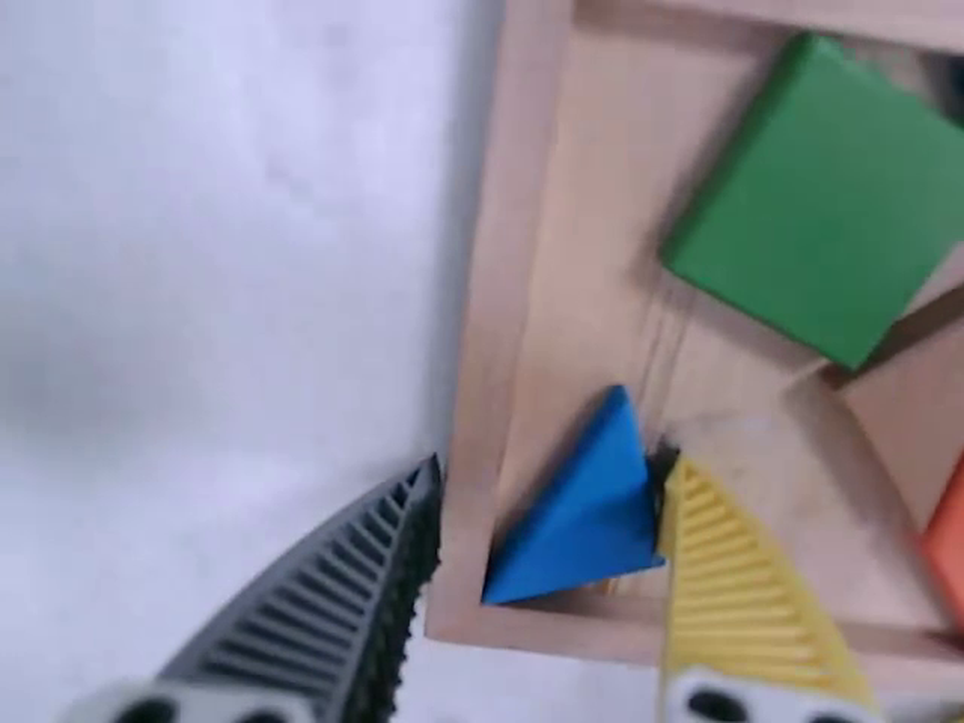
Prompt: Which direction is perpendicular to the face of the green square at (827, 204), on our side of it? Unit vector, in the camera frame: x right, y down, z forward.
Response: [-0.04, 0.38, -0.92]

